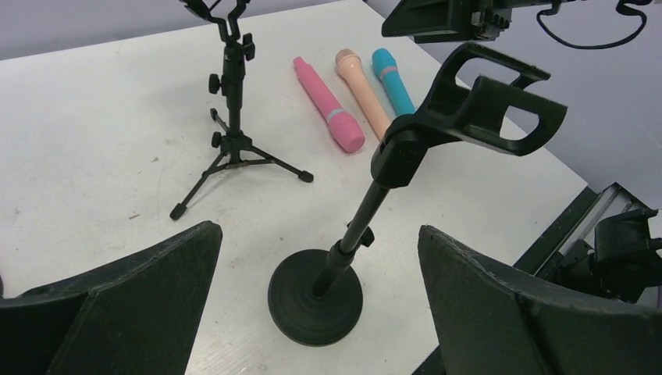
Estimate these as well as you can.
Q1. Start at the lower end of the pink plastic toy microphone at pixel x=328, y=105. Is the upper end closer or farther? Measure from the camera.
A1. farther

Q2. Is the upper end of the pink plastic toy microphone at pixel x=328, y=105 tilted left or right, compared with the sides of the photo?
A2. left

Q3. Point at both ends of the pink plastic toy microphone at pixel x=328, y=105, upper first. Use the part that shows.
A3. x=295, y=58 and x=358, y=149

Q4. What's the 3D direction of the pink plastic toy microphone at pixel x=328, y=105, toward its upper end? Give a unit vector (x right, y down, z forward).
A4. x=-0.43, y=-0.74, z=0.51

